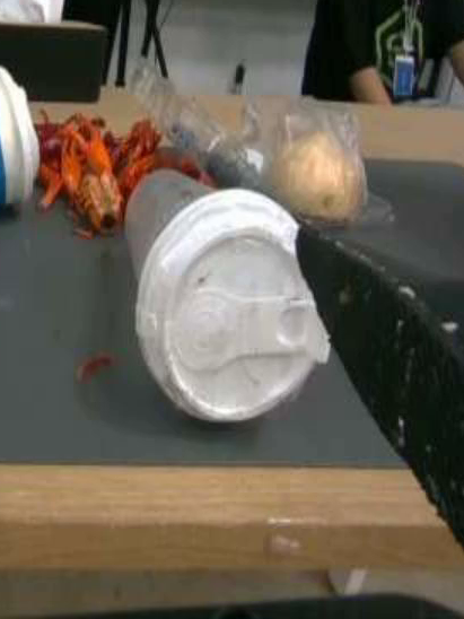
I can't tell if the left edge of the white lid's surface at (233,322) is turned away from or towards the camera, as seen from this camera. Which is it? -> Towards.
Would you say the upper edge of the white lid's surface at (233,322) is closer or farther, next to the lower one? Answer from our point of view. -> Closer.
